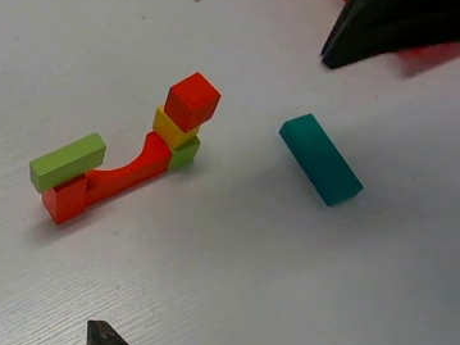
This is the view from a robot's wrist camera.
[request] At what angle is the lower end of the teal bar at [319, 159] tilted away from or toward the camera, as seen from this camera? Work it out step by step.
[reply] Ends: lower [347, 200]; upper [291, 118]
Axis, upper to lower (right, down, forward): x=0.48, y=0.80, z=-0.35
Result: toward by 17 deg
